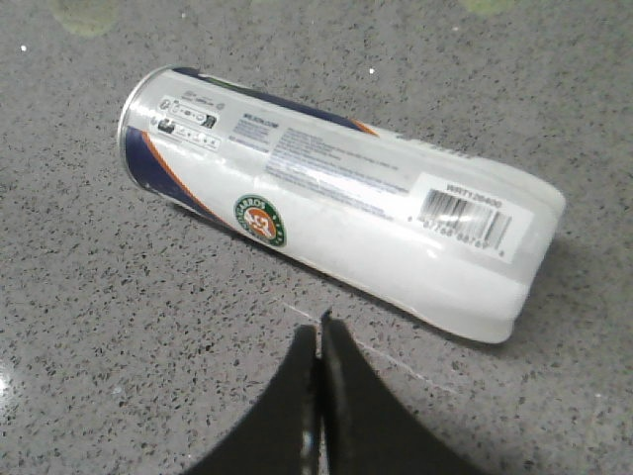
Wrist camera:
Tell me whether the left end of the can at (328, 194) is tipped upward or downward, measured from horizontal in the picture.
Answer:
up
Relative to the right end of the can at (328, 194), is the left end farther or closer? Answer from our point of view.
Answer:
farther
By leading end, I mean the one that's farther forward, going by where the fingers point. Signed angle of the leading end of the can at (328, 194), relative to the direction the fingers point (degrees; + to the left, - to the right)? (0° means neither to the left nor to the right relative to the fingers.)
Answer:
62
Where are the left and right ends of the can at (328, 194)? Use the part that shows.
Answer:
(123, 109) and (534, 279)
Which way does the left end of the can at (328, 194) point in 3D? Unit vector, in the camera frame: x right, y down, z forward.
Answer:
(-0.86, -0.39, 0.33)
